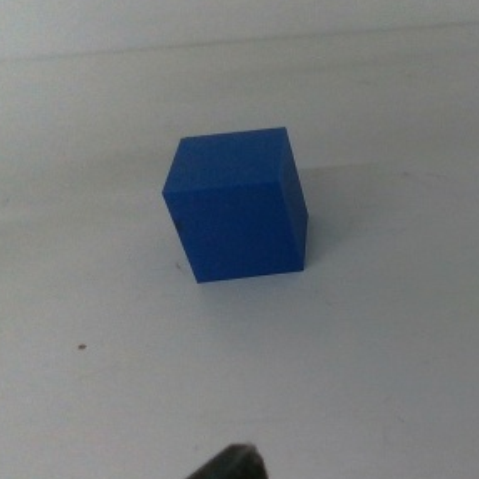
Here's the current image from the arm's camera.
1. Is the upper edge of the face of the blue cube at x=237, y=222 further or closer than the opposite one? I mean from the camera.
closer
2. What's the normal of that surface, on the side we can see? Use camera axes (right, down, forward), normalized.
x=-0.09, y=0.60, z=-0.80
